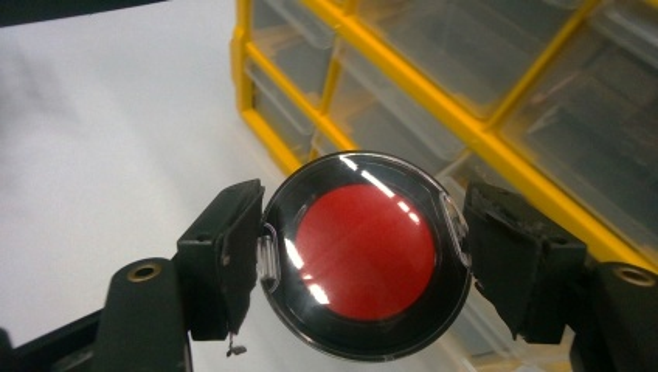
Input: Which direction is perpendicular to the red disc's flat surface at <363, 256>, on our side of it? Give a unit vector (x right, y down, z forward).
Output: [-0.04, -0.48, -0.88]
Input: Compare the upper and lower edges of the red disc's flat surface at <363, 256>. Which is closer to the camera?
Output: lower
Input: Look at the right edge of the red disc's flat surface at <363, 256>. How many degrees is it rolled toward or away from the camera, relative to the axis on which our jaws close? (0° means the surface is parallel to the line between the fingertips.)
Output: toward by 3 deg
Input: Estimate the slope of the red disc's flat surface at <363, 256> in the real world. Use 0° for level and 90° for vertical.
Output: 13 deg
